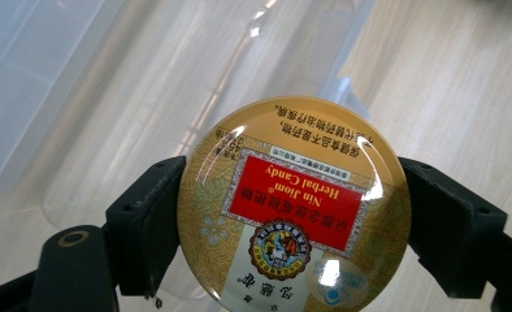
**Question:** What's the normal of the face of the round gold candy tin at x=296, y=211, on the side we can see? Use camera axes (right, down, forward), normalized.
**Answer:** [-0.05, -0.03, -1.00]

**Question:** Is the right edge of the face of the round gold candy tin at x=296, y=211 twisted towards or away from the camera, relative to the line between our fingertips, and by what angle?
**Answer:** towards the camera by 1°

